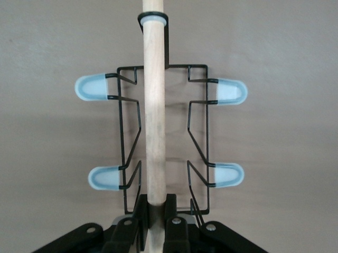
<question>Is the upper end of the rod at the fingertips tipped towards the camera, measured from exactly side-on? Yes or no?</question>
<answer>Yes</answer>
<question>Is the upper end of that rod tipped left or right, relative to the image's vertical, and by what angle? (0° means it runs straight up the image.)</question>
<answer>Left by 1 degree</answer>
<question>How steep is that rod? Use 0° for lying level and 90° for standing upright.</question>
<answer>3 degrees</answer>
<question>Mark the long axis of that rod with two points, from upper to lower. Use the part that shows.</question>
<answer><153, 20> and <157, 252></answer>
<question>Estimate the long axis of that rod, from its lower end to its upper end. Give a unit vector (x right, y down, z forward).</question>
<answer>x=-0.01, y=-0.99, z=-0.11</answer>
